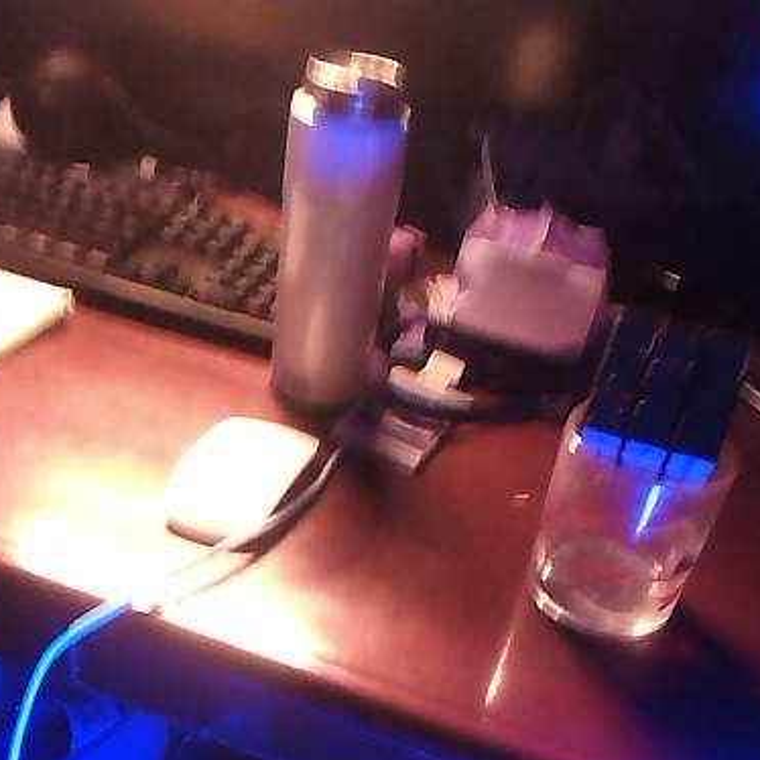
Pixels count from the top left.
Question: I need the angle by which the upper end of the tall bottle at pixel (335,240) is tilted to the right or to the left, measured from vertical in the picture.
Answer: 7° to the right

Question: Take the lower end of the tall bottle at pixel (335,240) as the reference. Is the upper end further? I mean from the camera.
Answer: No

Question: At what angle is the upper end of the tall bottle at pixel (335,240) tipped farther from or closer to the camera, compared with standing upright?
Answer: 0°

